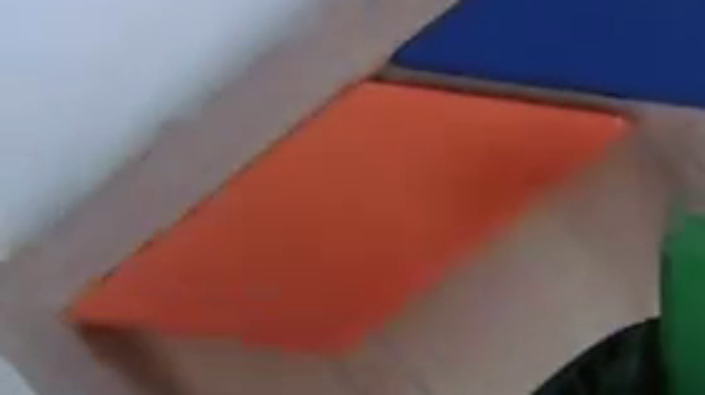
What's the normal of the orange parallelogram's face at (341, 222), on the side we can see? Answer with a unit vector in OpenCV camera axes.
x=-0.24, y=0.16, z=-0.96

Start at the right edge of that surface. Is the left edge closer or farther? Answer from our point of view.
Farther

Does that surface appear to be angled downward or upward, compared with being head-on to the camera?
Downward

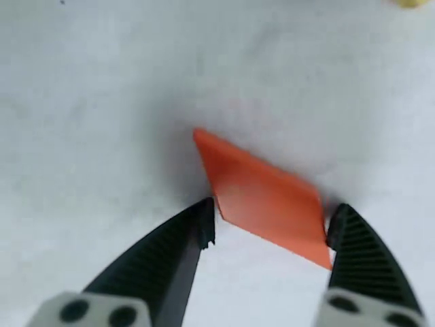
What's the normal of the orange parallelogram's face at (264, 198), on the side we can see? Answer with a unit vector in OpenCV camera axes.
x=0.00, y=0.47, z=-0.88

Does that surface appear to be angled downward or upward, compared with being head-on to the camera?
Downward

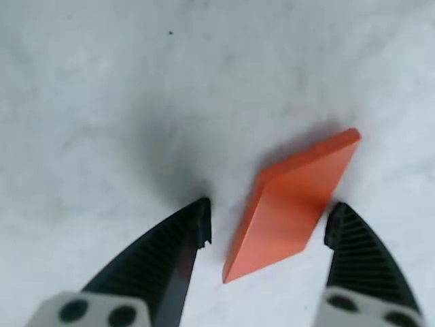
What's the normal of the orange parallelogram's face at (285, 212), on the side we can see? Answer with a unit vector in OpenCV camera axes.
x=0.11, y=0.50, z=-0.86

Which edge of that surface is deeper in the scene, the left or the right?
The right edge

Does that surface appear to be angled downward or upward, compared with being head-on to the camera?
Downward

